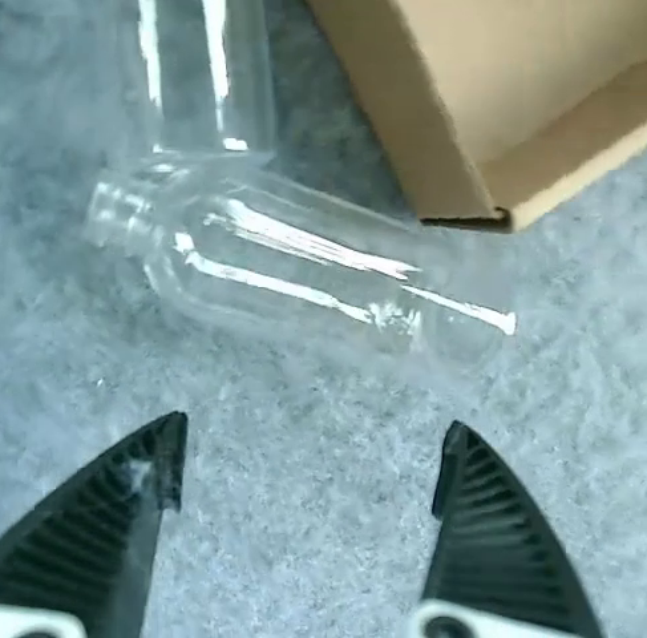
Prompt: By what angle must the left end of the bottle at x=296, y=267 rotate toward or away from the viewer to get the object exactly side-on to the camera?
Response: turn it away from the viewer by 23 deg

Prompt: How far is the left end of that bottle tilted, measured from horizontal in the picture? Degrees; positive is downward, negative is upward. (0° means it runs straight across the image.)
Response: -17

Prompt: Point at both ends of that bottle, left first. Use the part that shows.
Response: x=90, y=204 and x=514, y=332

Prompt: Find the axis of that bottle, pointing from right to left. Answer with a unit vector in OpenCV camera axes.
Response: [-0.88, -0.25, -0.40]

